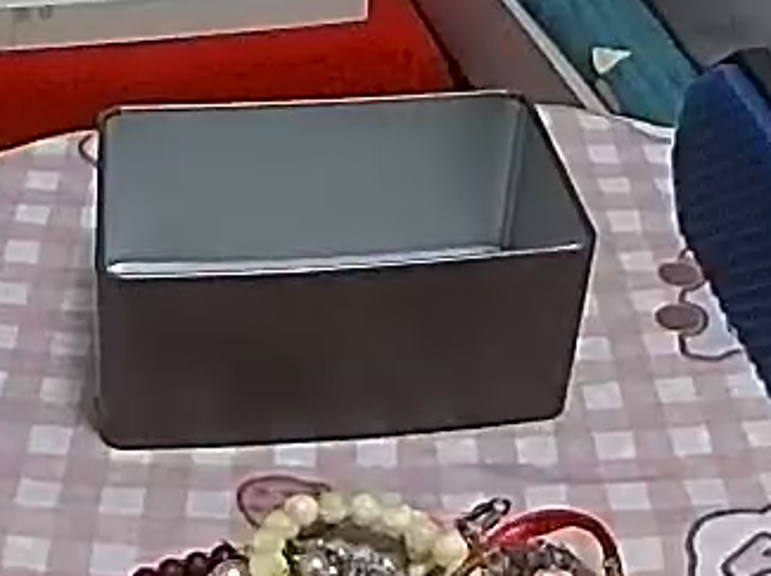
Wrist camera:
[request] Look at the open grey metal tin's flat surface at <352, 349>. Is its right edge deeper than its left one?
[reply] yes
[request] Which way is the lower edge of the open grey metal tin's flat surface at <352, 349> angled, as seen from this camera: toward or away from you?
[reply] away
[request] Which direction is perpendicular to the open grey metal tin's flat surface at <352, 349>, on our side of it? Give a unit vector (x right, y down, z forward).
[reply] [0.17, 0.60, -0.78]
